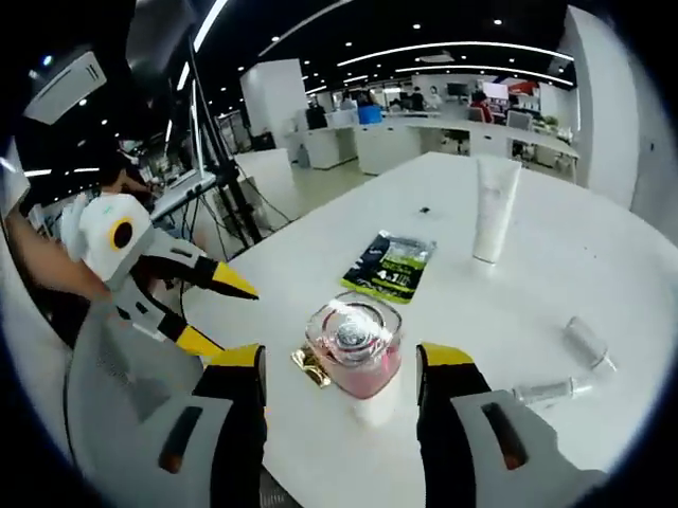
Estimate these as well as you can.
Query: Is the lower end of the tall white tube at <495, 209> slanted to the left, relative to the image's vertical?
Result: Yes.
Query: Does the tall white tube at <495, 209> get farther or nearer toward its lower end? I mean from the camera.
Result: Farther.
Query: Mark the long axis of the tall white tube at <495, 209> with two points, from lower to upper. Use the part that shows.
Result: <484, 261> and <500, 157>
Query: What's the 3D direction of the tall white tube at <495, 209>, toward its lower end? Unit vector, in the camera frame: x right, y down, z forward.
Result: [0.16, 0.82, 0.55]
